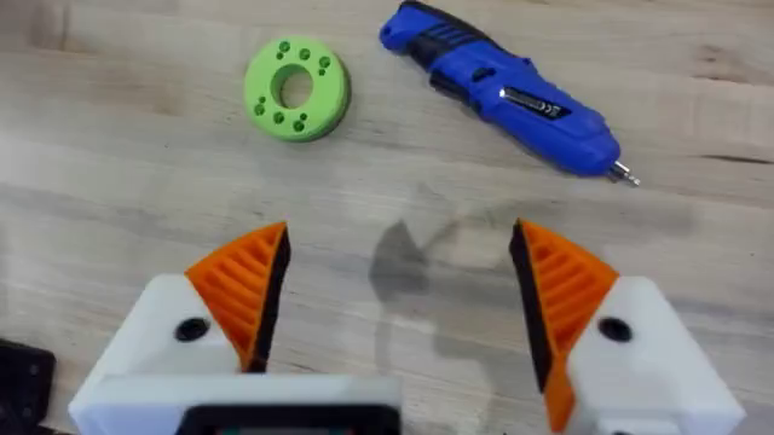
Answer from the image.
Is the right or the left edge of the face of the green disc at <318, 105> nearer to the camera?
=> the right edge
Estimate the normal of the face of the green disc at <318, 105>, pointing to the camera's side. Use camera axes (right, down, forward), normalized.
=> [-0.17, -0.01, -0.98]
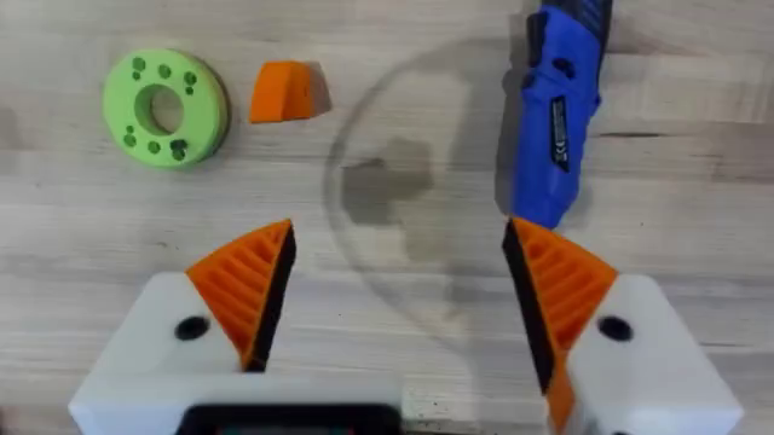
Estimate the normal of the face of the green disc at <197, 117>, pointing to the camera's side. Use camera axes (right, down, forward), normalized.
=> [-0.06, 0.24, -0.97]
